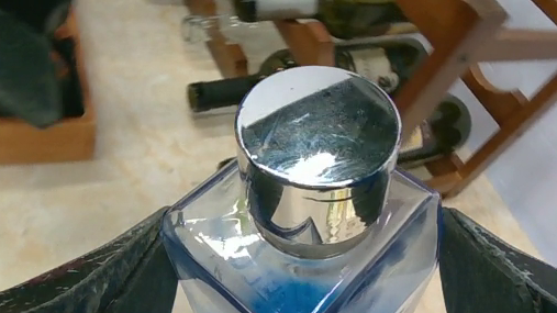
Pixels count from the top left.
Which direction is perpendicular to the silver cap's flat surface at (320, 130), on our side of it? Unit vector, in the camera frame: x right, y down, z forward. (-0.03, -0.59, -0.81)
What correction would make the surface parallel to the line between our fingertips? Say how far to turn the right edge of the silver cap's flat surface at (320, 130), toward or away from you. turn it 2° toward me
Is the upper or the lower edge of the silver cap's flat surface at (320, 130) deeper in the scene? upper
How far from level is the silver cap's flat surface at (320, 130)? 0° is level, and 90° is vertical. 22°
